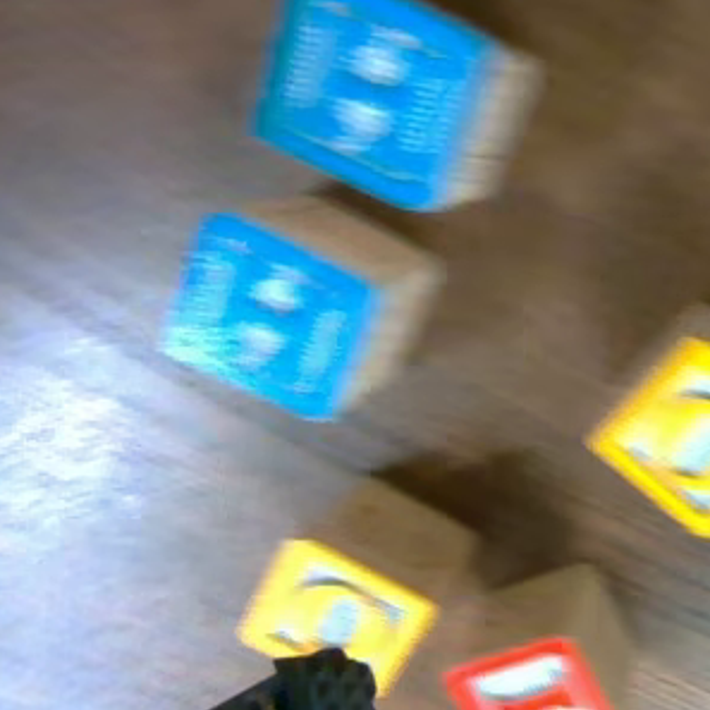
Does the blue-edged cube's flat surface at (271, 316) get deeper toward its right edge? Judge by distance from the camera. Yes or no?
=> no
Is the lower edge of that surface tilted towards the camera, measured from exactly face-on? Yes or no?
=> no
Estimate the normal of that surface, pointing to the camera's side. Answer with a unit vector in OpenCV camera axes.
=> [-0.42, 0.29, -0.86]
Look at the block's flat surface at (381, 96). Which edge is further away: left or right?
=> the left edge
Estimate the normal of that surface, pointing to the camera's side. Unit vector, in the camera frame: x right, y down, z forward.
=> [-0.43, 0.30, -0.85]
